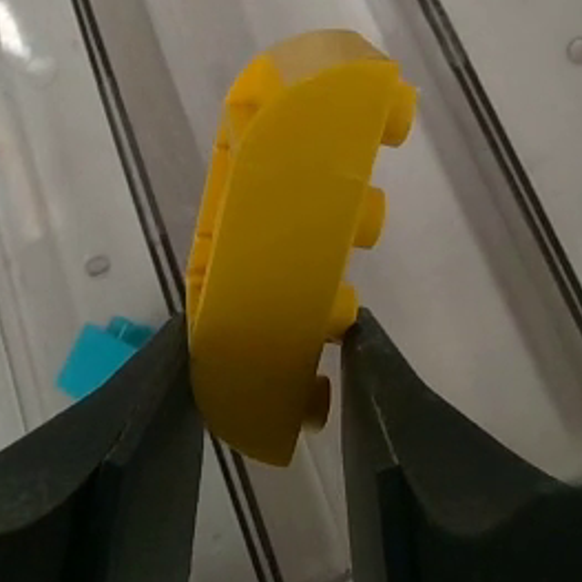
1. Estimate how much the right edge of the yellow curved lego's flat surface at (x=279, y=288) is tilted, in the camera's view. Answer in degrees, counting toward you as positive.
3
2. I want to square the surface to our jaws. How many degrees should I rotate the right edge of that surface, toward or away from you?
Turn it 1° away from me
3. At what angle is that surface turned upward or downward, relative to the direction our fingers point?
28° up
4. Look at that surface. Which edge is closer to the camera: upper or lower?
Upper
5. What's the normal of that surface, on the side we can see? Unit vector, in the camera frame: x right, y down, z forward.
(-0.03, 0.45, -0.89)
